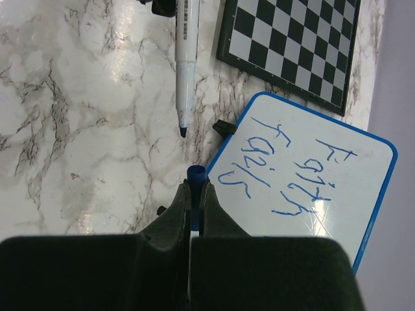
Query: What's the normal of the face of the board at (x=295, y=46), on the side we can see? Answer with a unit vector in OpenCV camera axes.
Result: x=0.52, y=0.04, z=-0.85
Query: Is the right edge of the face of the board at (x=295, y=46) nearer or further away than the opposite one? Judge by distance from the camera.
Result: further away
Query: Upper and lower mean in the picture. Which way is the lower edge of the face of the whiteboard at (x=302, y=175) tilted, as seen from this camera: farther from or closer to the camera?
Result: closer
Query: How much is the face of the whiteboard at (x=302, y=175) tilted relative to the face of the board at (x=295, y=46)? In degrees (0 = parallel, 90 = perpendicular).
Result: 44°
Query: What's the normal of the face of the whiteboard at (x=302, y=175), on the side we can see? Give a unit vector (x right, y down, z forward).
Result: x=-0.09, y=-0.41, z=-0.91
